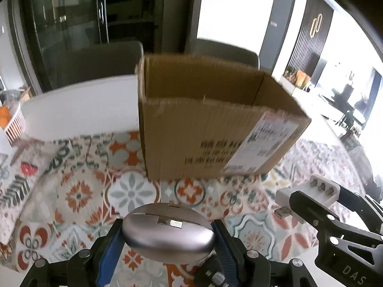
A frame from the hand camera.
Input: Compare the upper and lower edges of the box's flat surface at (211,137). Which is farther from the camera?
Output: The lower edge
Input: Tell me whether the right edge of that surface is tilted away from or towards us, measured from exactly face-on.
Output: Away from us
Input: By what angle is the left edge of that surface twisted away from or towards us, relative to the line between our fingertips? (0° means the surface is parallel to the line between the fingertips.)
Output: Towards us by 5°
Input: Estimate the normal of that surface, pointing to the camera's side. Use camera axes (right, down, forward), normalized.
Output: (0.17, 0.75, -0.64)
